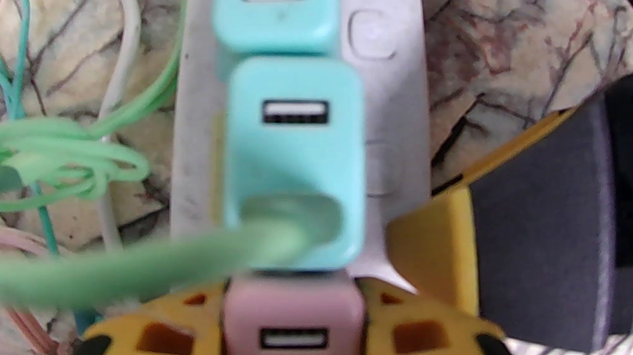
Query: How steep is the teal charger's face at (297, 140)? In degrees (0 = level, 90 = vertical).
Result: 5°
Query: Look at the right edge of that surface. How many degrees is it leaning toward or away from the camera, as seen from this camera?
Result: 0°
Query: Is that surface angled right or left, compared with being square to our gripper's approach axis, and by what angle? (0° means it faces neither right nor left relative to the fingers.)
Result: left by 4°
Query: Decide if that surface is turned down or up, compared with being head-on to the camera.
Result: up
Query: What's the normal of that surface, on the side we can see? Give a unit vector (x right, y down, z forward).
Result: [0.05, -0.09, -0.99]
